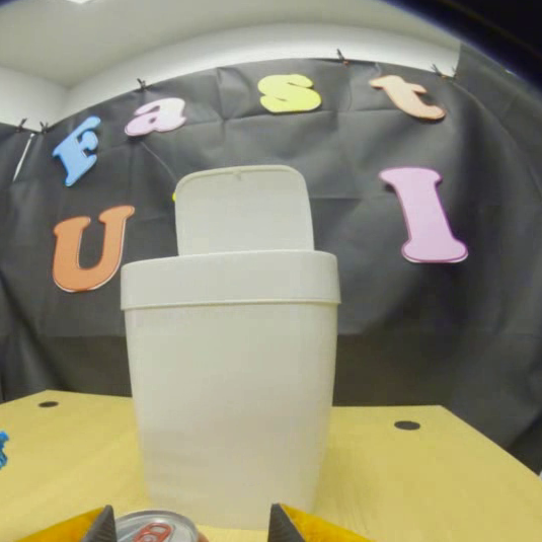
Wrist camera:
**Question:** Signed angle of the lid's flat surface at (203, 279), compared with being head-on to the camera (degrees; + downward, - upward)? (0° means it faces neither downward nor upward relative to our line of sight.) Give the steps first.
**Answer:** Normal (right, down, forward): (-0.05, -0.17, -0.98)
Result: -8

